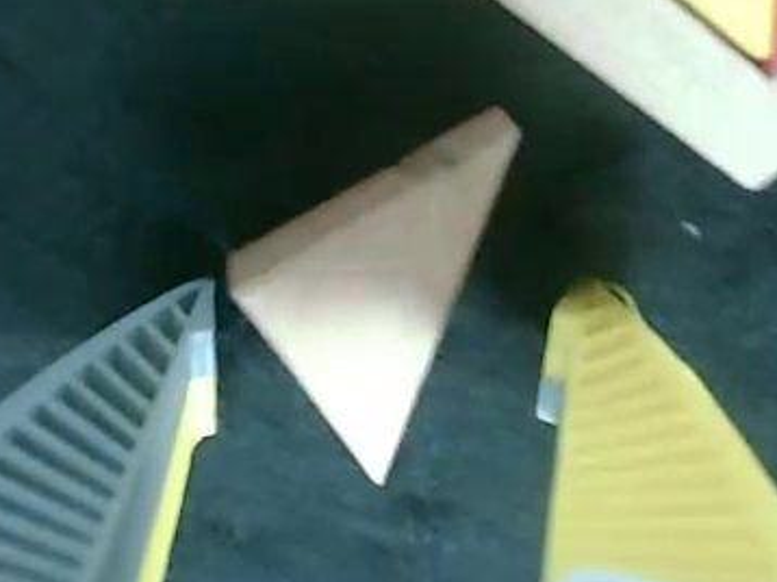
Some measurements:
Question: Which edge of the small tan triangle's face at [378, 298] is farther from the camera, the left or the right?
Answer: right

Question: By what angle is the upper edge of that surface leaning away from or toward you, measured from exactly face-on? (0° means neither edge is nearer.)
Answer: toward by 36°

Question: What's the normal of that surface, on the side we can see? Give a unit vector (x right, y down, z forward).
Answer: [0.23, 0.57, -0.79]

